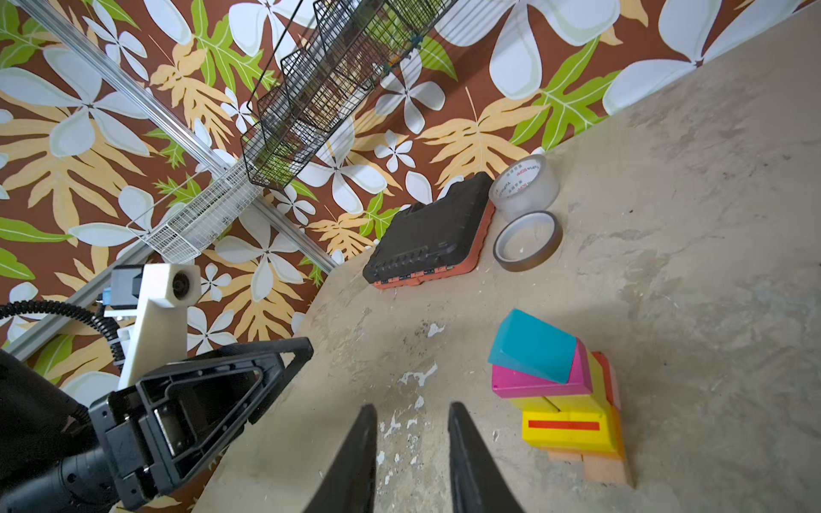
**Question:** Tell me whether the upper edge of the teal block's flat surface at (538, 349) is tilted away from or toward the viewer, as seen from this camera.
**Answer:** Away from the viewer

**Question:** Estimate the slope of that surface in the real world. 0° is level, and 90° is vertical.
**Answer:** 48 degrees

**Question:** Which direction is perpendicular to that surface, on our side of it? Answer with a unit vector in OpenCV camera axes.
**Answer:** [-0.04, -0.41, -0.91]

